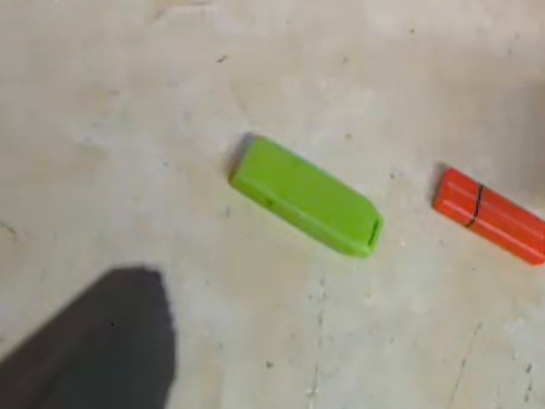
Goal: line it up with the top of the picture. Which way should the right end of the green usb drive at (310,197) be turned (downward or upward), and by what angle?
Turn it up by 32 degrees
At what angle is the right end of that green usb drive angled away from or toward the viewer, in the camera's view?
Away by 9 degrees
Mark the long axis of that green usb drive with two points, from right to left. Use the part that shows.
(378,240) and (241,154)
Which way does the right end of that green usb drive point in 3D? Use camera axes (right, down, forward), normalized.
(0.85, 0.51, 0.13)
